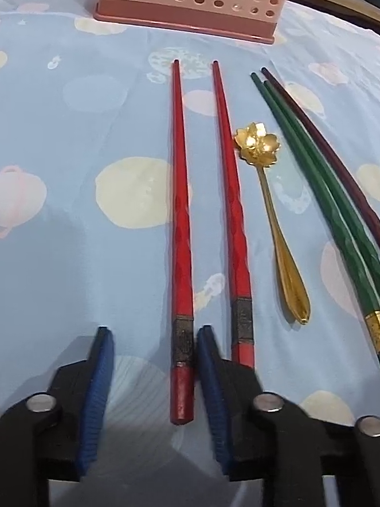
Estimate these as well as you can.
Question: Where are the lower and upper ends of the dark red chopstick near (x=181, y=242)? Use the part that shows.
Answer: (x=182, y=424) and (x=175, y=59)

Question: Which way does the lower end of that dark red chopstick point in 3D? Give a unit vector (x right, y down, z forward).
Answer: [0.03, 0.85, -0.53]

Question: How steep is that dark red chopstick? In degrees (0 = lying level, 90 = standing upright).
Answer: 0°

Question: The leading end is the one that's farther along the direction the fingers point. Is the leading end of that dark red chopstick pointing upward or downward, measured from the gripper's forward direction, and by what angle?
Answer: upward by 41°

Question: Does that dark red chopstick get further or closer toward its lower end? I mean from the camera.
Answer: closer

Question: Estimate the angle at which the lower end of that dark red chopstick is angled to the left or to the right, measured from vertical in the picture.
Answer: to the right by 1°

